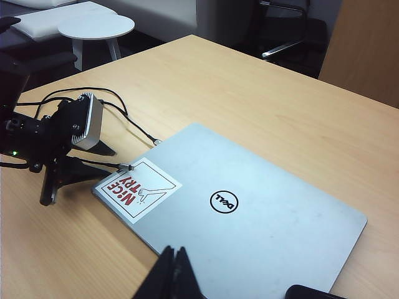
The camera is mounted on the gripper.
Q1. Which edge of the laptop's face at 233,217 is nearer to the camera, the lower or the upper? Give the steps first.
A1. Normal (right, down, forward): (0.02, -0.75, -0.66)
Result: Lower.

